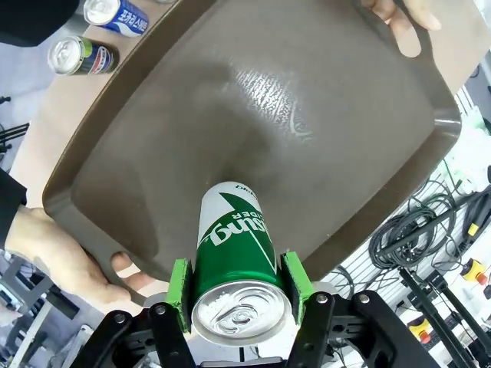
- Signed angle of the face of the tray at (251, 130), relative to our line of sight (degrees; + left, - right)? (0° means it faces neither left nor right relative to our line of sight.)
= -6
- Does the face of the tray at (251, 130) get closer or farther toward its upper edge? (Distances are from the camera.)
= Closer.
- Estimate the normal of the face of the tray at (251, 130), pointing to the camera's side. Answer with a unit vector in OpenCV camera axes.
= (0.08, 0.39, -0.92)
